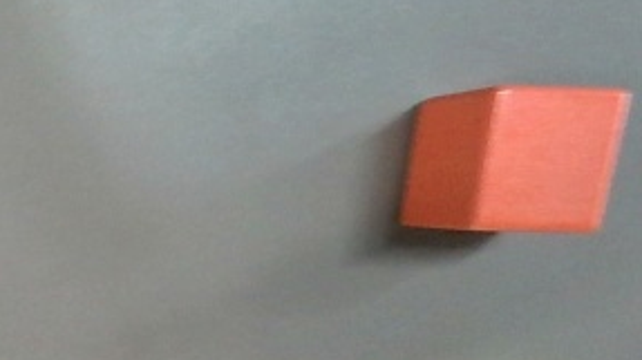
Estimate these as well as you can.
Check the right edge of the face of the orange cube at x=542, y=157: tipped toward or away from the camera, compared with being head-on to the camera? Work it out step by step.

Normal (right, down, forward): [0.45, 0.00, -0.89]
Result: Away

